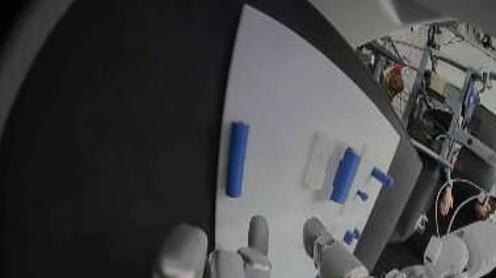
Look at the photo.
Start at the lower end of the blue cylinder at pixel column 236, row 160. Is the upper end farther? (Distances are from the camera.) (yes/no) no
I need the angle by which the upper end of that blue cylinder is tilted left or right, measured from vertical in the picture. right by 6°
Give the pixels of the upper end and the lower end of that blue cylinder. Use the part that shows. column 240, row 122 and column 233, row 197
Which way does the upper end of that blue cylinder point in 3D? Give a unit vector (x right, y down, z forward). (0.15, -0.98, -0.12)
